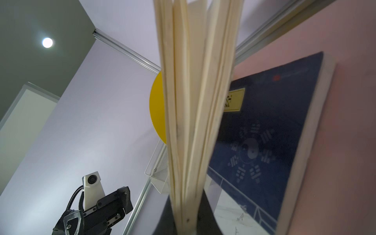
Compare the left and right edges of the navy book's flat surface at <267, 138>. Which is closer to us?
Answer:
right
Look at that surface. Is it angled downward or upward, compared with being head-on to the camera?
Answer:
up
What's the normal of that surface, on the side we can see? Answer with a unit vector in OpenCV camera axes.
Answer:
x=-0.88, y=-0.37, z=-0.29
